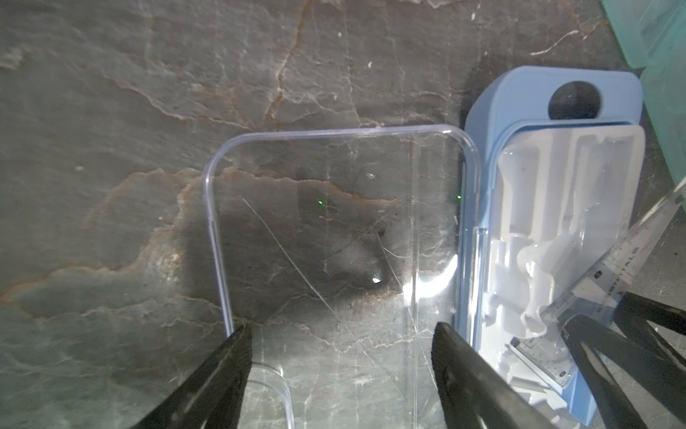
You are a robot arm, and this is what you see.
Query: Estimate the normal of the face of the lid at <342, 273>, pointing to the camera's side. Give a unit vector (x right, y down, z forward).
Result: [0.29, 0.22, -0.93]
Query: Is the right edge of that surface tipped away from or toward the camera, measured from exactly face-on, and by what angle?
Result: away by 19°
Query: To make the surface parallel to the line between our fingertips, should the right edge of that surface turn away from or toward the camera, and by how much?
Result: turn it toward the camera by 17°
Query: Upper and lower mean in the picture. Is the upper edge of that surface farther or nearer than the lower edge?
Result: nearer
